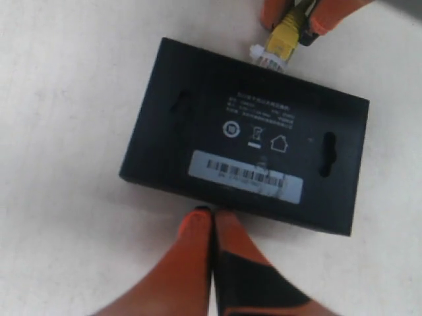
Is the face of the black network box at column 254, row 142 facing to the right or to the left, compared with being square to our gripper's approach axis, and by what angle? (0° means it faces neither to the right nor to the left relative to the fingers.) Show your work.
Normal (right, down, forward): x=0.13, y=-0.15, z=-0.98
Fingers: x=0.00, y=-0.39, z=0.92
Result: Right by 8°.
